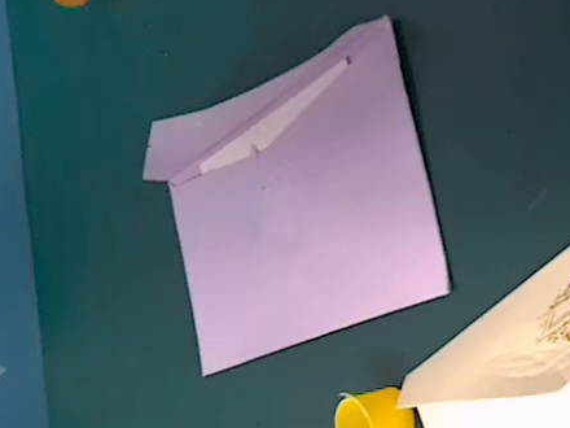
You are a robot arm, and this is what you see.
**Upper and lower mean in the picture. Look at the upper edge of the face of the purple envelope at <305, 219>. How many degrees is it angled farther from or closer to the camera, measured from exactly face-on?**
6 degrees closer

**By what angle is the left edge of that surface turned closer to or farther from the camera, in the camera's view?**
55 degrees farther

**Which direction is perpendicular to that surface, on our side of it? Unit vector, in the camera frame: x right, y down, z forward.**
(-0.83, 0.06, -0.55)

